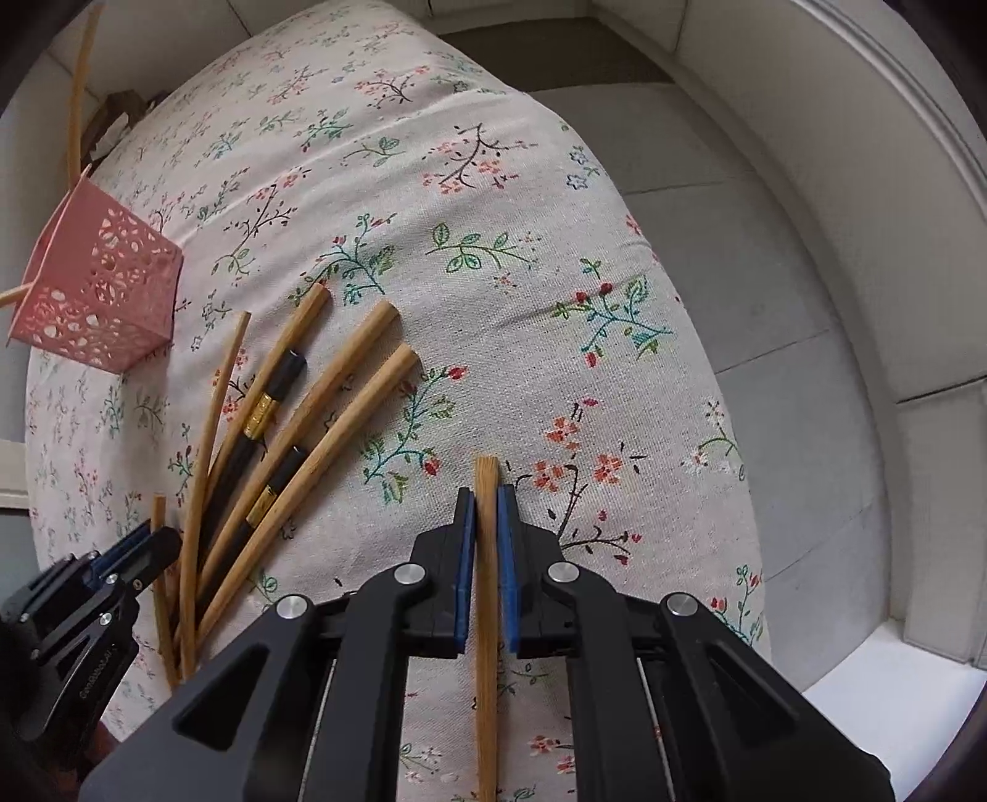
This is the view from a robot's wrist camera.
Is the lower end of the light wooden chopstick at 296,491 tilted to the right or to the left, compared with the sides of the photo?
Left

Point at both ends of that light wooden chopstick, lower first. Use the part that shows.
197,640 and 411,349

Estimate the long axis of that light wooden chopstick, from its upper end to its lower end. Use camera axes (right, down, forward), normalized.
(-0.65, 0.75, -0.08)

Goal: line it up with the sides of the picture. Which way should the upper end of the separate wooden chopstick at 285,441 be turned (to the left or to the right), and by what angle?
Turn it left by 35 degrees

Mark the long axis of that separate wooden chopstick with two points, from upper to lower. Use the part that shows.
392,306 and 197,586

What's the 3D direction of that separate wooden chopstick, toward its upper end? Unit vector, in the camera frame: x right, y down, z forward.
(0.63, -0.77, 0.09)

